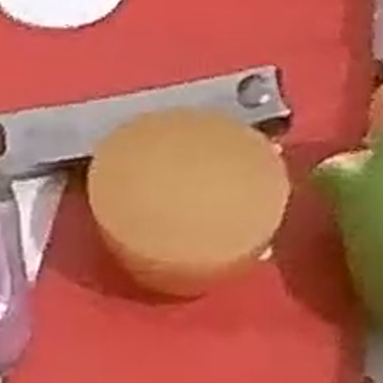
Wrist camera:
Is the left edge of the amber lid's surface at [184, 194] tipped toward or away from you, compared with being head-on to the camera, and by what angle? 2° toward
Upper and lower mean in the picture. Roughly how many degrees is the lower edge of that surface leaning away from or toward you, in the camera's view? 39° toward
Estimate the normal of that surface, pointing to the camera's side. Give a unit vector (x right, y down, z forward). (0.03, -0.63, -0.78)
